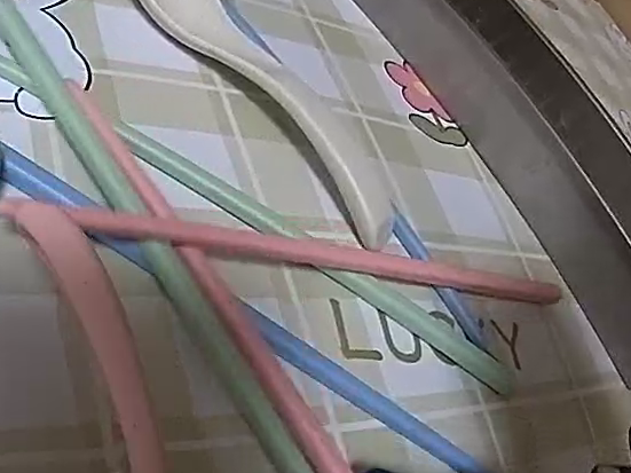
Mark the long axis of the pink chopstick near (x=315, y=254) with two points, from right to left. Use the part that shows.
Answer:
(x=560, y=298) and (x=67, y=217)
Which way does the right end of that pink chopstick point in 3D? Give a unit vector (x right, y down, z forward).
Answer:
(0.81, 0.14, 0.57)
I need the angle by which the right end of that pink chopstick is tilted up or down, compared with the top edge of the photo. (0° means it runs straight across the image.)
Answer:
9° down
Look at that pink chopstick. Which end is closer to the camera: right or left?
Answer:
left
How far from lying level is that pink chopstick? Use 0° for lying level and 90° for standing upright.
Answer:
0°
